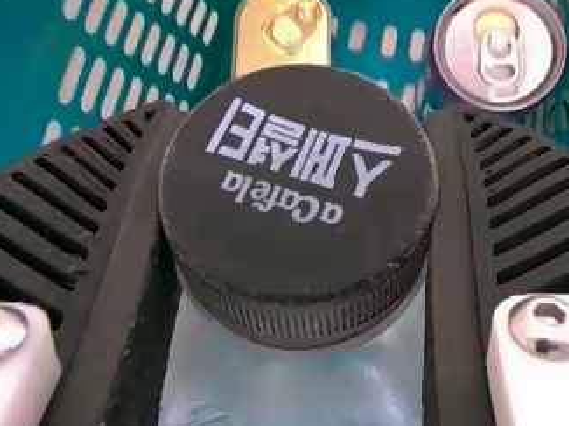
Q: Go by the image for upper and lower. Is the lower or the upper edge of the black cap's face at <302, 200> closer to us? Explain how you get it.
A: Normal (right, down, forward): (-0.09, -0.46, -0.89)
Result: The lower edge.
